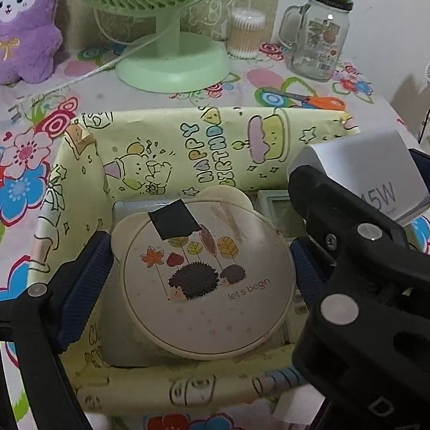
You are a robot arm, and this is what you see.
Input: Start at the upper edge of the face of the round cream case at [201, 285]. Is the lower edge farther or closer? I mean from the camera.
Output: Closer.
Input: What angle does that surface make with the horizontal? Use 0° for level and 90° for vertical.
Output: 2°.
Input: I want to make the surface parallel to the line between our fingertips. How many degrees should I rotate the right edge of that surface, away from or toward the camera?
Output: Turn it 1° toward the camera.
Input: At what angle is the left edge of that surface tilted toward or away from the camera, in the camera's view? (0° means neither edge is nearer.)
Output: 2° toward.
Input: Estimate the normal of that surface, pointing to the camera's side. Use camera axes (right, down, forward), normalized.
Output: x=0.07, y=-0.53, z=-0.84
